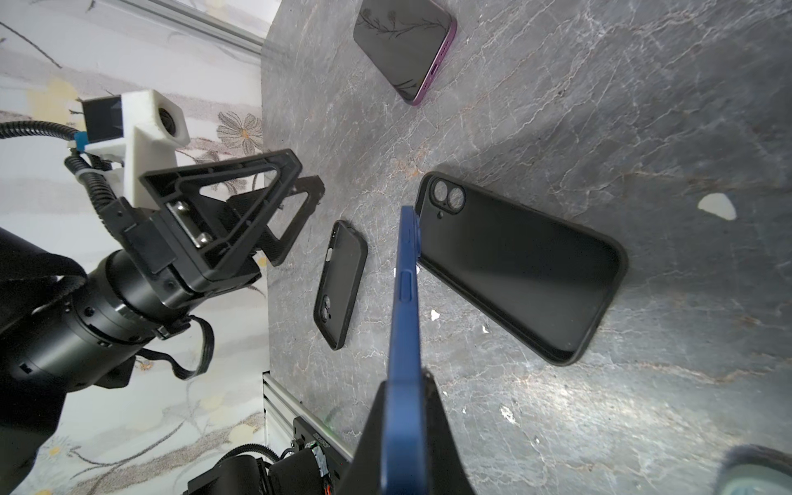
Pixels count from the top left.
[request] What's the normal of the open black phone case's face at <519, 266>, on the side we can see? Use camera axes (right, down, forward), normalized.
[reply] [-0.78, 0.04, -0.62]
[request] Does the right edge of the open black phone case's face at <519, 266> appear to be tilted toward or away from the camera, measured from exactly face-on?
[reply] toward the camera
